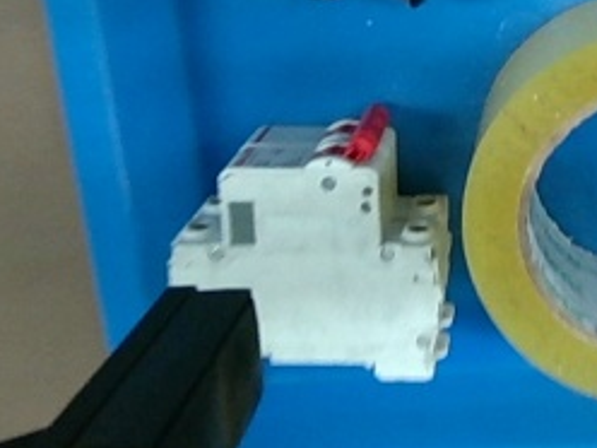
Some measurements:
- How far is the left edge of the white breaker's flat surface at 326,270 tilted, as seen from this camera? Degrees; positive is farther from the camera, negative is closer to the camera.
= 9
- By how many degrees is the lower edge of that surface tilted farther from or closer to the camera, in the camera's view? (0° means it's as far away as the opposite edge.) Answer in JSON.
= {"direction": "farther", "degrees": 26}
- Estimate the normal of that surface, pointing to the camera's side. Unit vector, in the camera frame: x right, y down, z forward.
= [-0.17, 0.38, -0.91]
